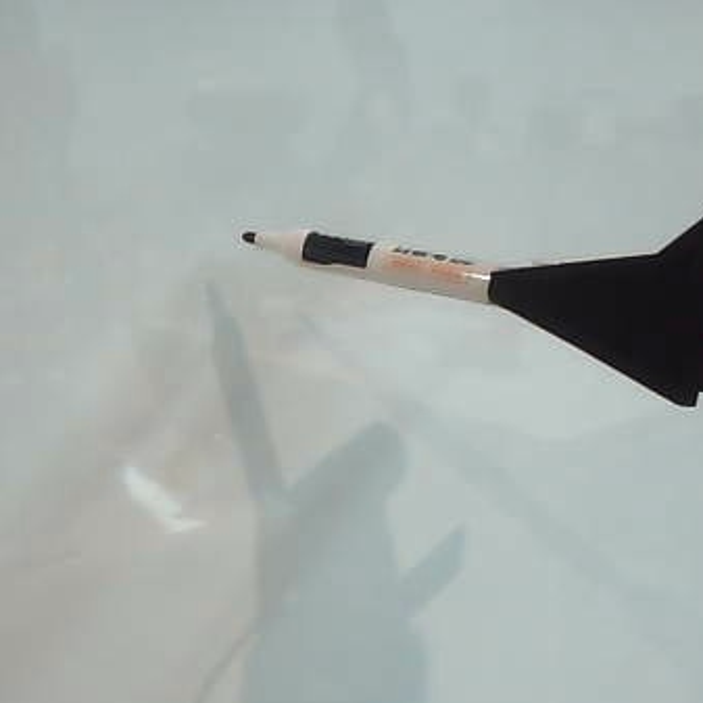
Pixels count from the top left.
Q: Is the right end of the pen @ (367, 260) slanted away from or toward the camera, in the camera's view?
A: Toward the camera.
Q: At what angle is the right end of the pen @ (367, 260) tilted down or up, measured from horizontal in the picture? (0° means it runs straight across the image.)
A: 12° down.
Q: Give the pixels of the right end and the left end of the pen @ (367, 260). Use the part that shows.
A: (493, 286) and (243, 234)
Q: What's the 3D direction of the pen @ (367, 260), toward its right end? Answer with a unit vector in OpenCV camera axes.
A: [0.73, 0.22, -0.64]
